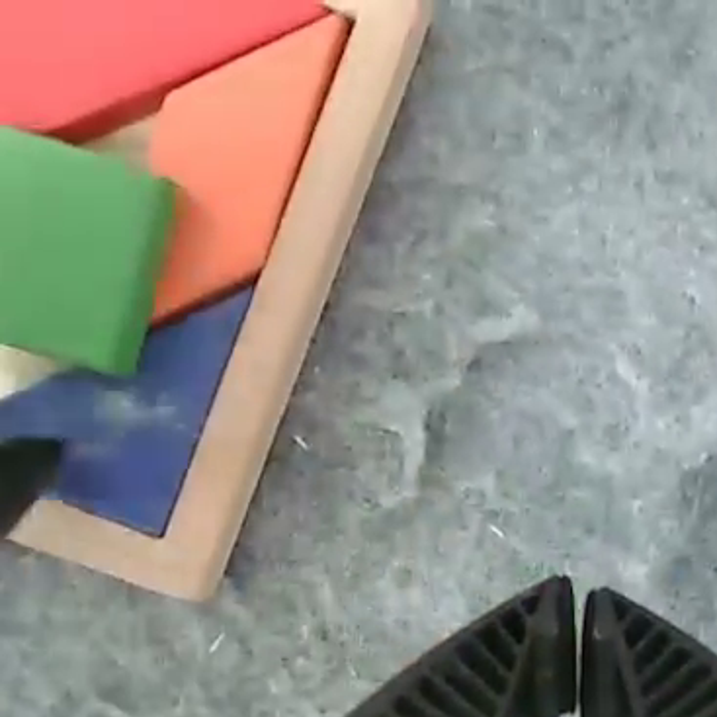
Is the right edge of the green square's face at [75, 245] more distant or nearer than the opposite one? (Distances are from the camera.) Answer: nearer
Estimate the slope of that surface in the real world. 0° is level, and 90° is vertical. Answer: 10 degrees
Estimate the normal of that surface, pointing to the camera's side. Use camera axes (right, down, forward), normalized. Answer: x=-0.11, y=-0.02, z=-0.99
